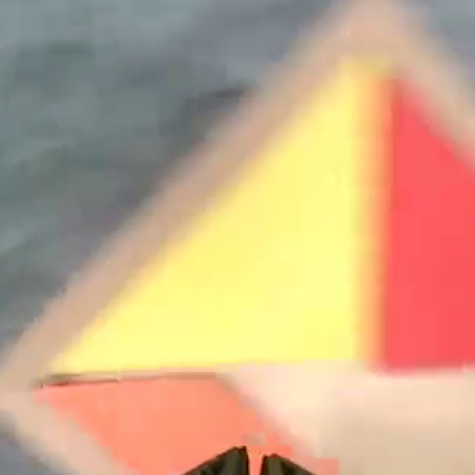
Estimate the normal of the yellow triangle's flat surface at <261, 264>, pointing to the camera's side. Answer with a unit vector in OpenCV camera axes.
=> [0.01, -0.10, -1.00]
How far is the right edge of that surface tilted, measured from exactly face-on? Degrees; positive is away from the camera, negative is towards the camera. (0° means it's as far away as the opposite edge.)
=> 2
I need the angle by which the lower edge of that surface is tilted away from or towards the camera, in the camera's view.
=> 3° towards the camera
